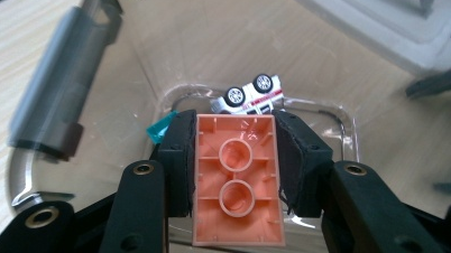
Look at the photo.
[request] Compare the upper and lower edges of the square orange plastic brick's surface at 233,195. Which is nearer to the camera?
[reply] The lower edge
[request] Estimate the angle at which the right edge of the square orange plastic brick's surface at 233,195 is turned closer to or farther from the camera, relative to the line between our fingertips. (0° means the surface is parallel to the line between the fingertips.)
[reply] 5° farther from the camera
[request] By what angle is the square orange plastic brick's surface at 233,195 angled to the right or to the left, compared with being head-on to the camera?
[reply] 10° to the right
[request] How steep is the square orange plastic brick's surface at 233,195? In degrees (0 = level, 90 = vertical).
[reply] 5°
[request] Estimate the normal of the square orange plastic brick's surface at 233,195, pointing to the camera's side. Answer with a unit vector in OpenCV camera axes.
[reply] (0.14, -0.40, -0.91)
